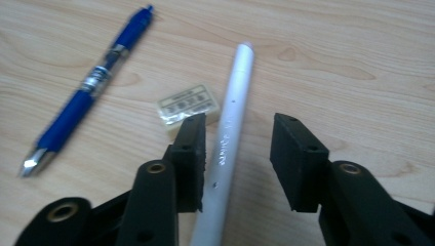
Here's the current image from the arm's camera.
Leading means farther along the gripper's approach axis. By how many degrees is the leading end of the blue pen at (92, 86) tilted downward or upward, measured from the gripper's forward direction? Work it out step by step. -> Ends: upper (151, 7); lower (24, 177)
Axis, lower to upper (right, down, forward): (0.29, -0.83, 0.48)
Fingers: (-0.01, -0.31, 0.95)
Result: upward by 42 deg
